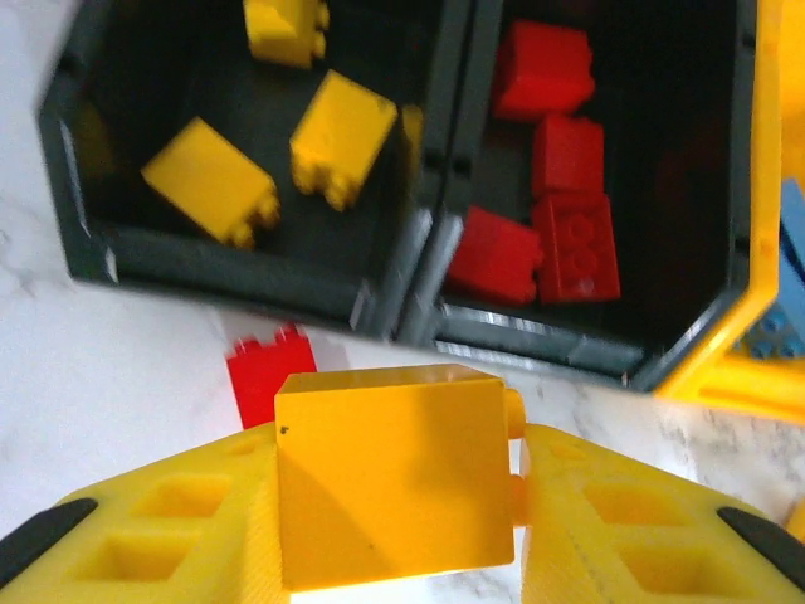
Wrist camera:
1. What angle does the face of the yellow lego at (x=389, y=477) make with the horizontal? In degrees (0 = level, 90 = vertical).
9°
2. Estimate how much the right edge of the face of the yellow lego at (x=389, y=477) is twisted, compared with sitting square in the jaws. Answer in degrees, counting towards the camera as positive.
-6
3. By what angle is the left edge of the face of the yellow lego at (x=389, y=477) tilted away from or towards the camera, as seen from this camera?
towards by 4°
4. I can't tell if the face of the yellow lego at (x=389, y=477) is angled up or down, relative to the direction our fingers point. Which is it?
up
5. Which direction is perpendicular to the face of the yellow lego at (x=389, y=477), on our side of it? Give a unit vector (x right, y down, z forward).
x=0.09, y=-0.02, z=-1.00
